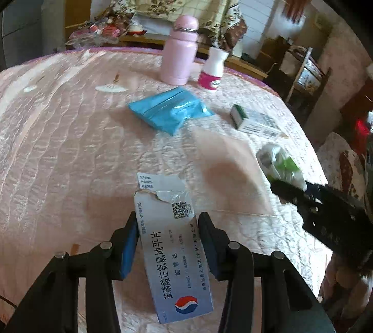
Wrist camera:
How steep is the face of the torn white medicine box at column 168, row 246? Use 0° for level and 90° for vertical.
8 degrees
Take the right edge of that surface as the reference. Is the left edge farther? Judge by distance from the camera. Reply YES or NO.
NO
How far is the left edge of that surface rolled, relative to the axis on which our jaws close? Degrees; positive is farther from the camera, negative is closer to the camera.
-11
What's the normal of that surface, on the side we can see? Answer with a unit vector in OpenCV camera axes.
x=0.30, y=-0.45, z=-0.84
